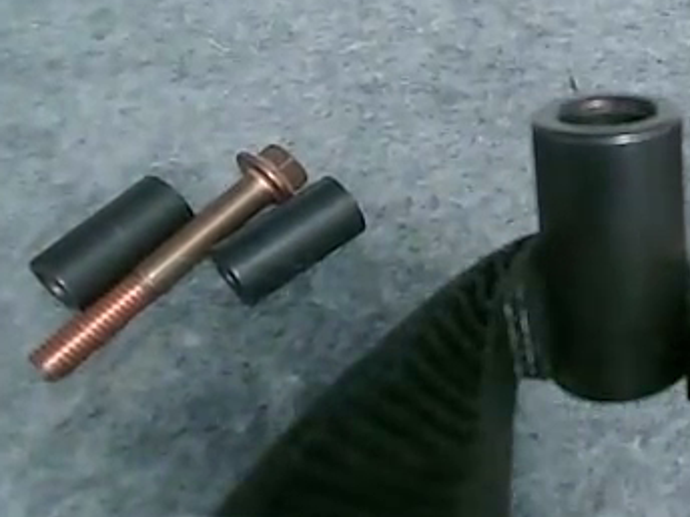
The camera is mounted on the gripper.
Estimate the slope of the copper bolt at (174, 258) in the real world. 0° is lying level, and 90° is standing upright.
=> 6 deg
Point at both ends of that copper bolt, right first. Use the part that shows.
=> (292, 155) and (41, 374)
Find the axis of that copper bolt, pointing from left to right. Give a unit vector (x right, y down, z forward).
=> [0.68, -0.70, 0.22]
